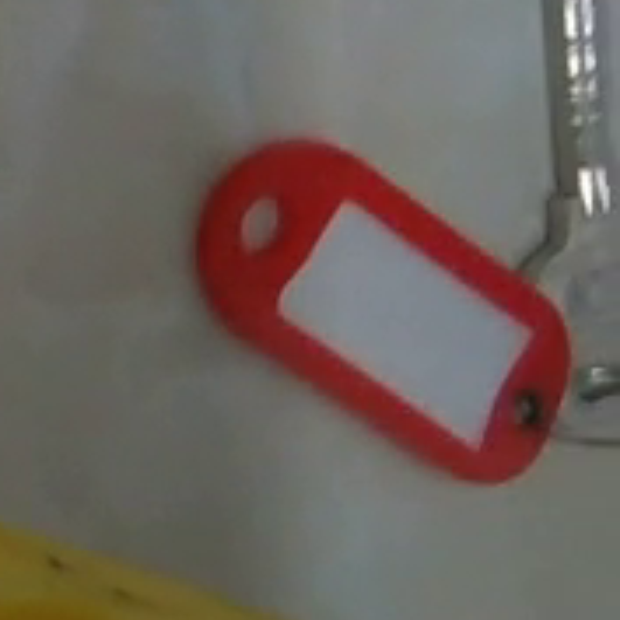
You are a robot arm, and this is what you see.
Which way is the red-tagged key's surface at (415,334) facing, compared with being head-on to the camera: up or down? down
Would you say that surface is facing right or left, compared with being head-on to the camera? right
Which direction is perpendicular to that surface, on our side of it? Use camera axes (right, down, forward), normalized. [0.70, 0.17, -0.70]
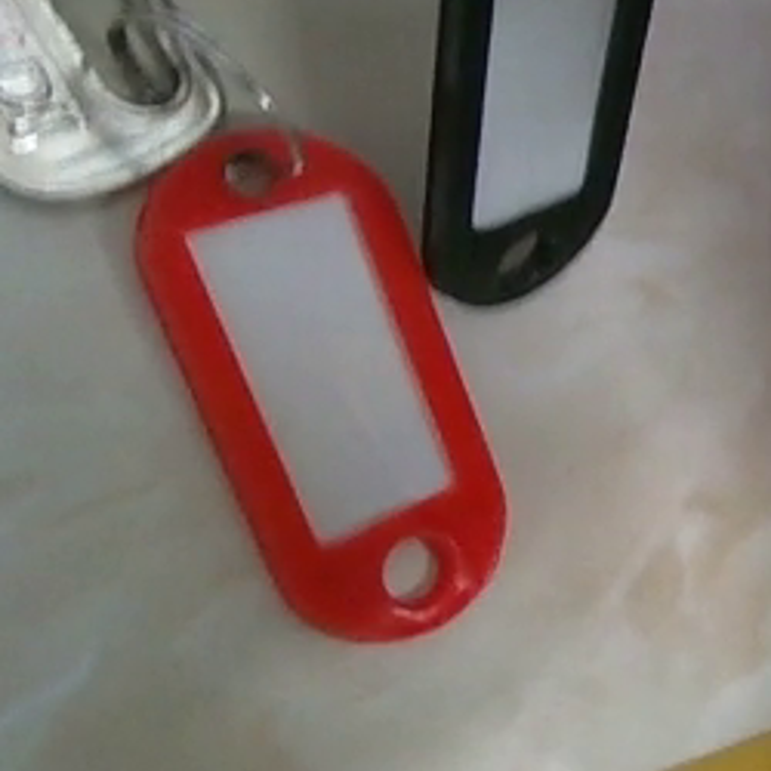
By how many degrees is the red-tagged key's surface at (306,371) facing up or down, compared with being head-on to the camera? up by 5°
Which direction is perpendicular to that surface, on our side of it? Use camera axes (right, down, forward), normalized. [0.47, -0.07, -0.88]
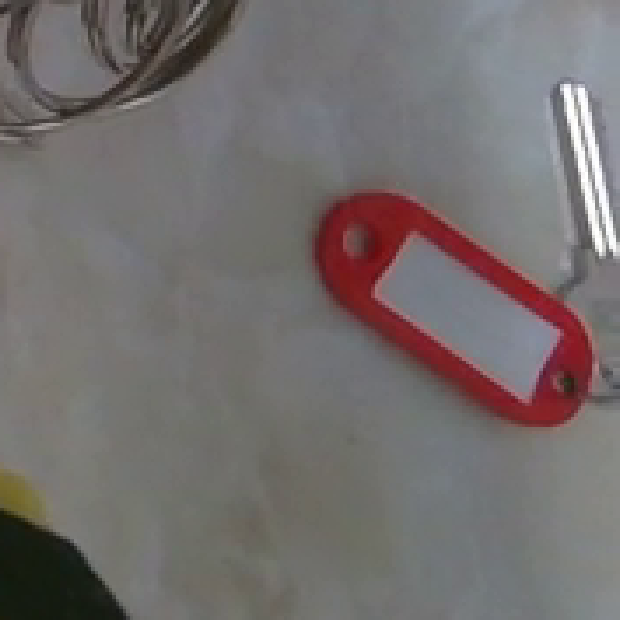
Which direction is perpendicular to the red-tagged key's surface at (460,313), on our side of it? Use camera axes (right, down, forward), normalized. [0.55, 0.05, -0.83]
